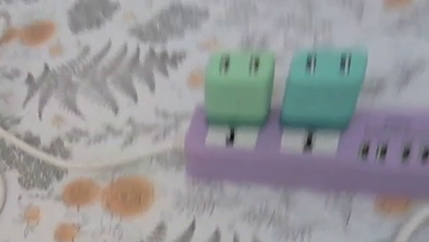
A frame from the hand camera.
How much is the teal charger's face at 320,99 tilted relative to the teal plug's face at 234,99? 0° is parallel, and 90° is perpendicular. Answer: 1 degree
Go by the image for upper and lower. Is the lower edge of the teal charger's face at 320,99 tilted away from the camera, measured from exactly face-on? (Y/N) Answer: Y
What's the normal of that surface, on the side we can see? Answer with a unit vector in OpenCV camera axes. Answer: x=-0.16, y=0.67, z=-0.72
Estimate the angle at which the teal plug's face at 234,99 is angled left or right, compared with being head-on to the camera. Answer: 9 degrees left
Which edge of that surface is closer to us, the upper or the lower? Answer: upper
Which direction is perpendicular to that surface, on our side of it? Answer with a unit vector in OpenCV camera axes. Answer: x=-0.14, y=0.69, z=-0.71
